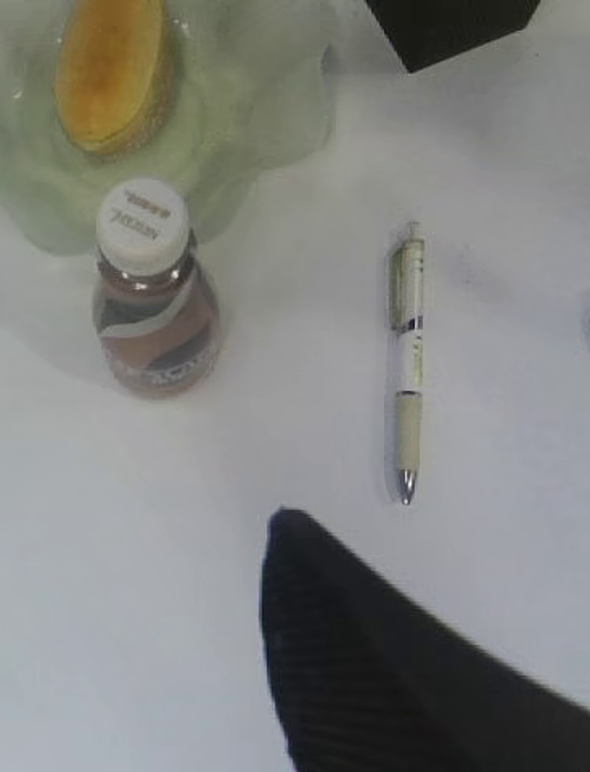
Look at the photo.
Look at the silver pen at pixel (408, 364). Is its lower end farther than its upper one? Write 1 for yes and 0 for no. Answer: 0
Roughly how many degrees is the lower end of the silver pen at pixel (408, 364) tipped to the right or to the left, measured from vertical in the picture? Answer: 0 deg.
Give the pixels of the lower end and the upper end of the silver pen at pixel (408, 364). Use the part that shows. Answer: (407, 504) and (409, 224)
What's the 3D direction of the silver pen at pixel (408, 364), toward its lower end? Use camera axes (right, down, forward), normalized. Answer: x=-0.05, y=0.96, z=-0.27
